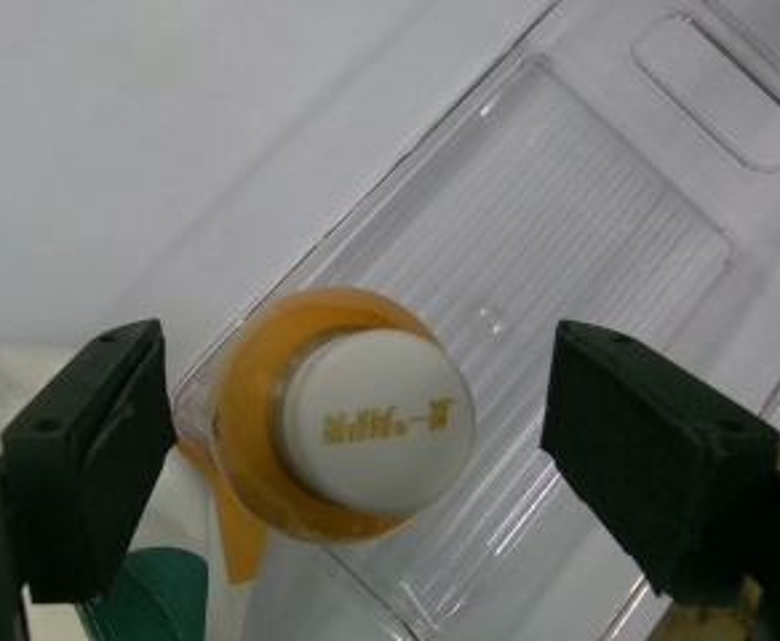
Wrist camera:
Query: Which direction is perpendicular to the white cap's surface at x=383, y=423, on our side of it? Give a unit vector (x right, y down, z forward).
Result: x=0.26, y=-0.09, z=-0.96
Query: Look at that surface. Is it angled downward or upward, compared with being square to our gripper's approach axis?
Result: Up.
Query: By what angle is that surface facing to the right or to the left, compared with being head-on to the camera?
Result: 14 degrees right.
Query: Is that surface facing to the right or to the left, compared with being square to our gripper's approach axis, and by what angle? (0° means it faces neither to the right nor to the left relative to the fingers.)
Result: 7 degrees right.
